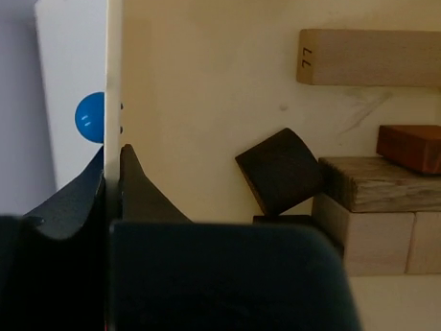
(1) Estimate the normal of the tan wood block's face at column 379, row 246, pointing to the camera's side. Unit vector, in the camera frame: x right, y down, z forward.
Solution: [0.14, 0.29, -0.95]
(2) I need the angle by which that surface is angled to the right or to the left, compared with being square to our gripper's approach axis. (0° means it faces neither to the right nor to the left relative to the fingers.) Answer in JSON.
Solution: {"direction": "left", "degrees": 6}
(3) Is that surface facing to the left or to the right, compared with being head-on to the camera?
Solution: Right
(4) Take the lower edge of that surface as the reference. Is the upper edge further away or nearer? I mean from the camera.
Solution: Nearer
